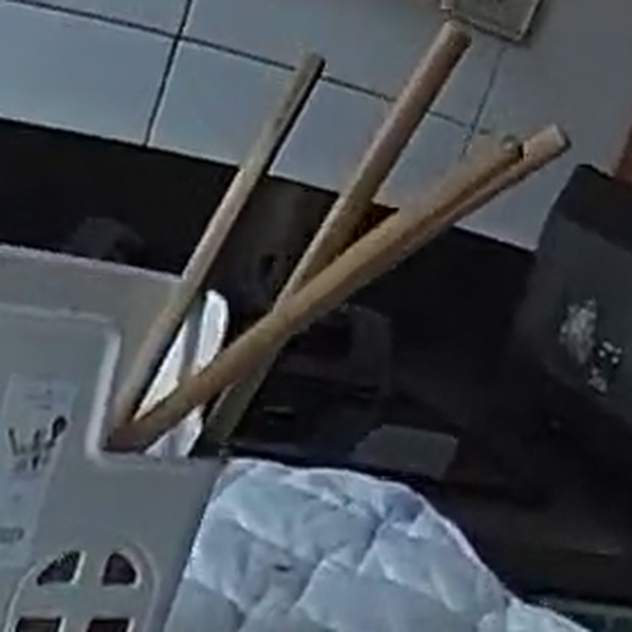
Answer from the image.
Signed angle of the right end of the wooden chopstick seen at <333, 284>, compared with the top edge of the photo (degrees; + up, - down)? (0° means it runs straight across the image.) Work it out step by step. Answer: Ends: right <557, 125>; left <115, 455>
Result: 37
